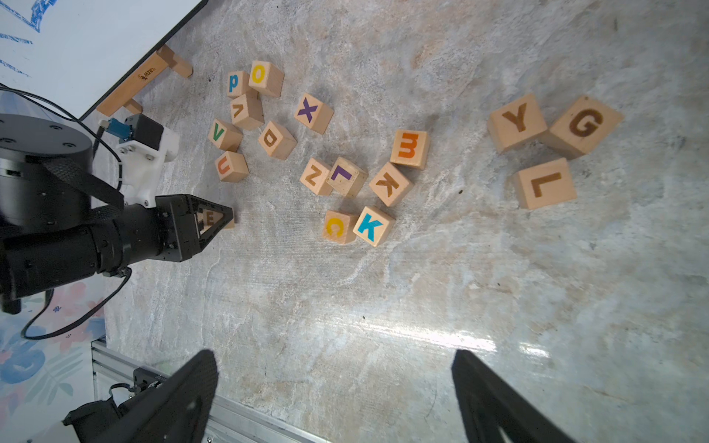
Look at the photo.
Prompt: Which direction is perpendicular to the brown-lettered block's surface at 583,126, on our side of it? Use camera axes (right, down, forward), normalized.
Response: [-0.38, 0.05, -0.92]

